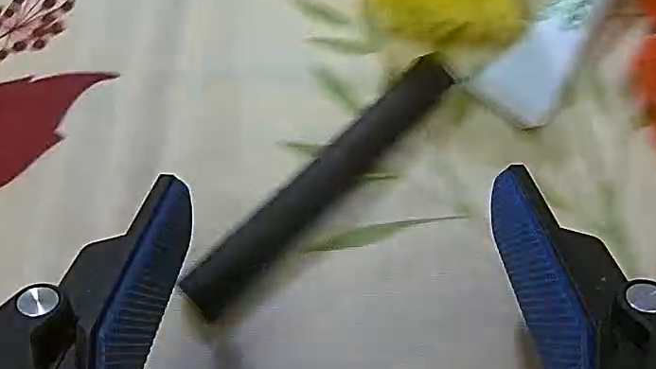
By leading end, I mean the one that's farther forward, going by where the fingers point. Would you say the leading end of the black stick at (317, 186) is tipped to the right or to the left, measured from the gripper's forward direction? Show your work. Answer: Ends: right (443, 64); left (189, 302)
Axis, left to right (right, down, forward): [0.69, -0.66, 0.30]
Fingers: [0.01, -0.49, 0.87]
Result: right
